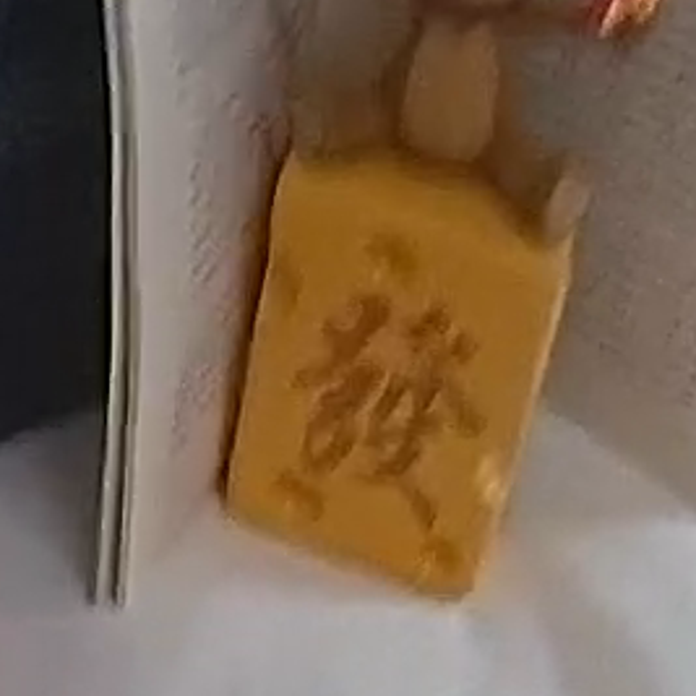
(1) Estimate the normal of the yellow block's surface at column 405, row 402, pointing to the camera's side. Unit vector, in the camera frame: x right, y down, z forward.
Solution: (-0.21, 0.50, -0.84)
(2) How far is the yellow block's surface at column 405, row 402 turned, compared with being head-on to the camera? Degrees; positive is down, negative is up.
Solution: 32
